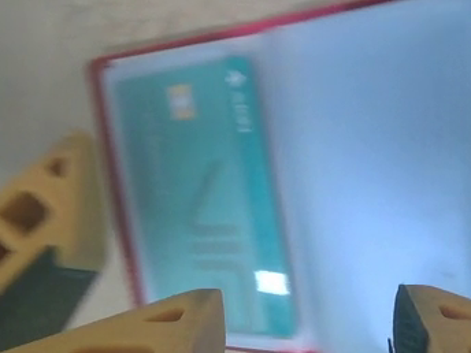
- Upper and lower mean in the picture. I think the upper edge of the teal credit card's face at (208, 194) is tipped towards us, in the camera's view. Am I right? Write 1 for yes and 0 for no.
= 1
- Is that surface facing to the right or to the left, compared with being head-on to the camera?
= left
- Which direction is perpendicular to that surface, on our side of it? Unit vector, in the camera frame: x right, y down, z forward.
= (-0.59, 0.23, -0.78)
